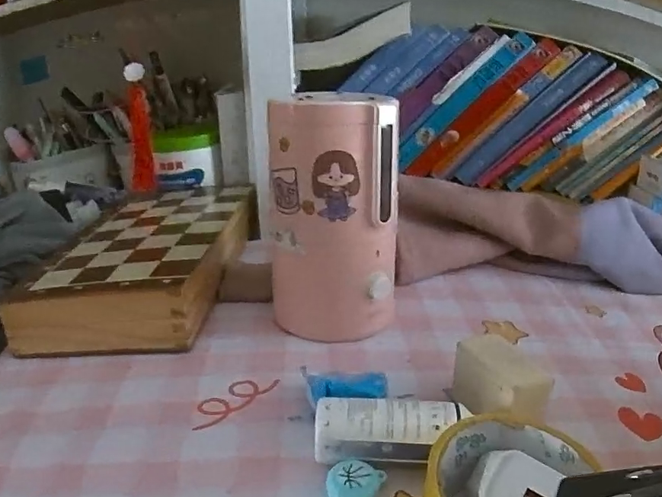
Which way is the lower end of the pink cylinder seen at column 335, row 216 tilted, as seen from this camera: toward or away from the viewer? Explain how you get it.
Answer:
Ends: lower column 335, row 341; upper column 335, row 92
Axis, upper to lower (right, down, forward): [0.00, 0.94, 0.34]
Result: away
